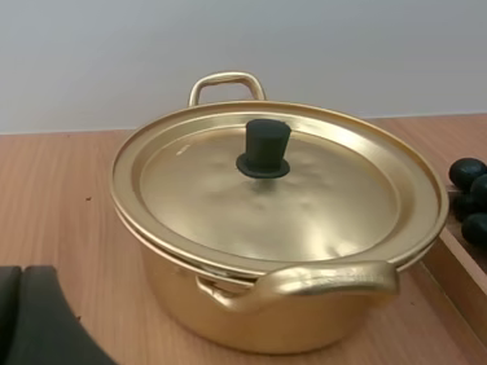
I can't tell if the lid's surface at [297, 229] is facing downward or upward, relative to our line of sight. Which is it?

up

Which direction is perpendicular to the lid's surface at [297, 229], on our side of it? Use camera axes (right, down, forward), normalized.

[0.06, -0.83, -0.55]

